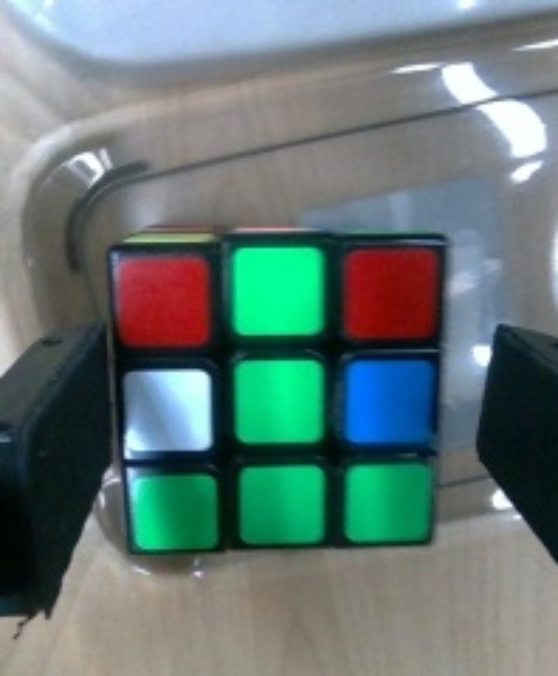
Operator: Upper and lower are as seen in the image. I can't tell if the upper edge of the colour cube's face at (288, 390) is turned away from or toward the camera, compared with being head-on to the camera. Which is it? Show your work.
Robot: Normal (right, down, forward): [0.02, 0.18, -0.98]
Result: toward
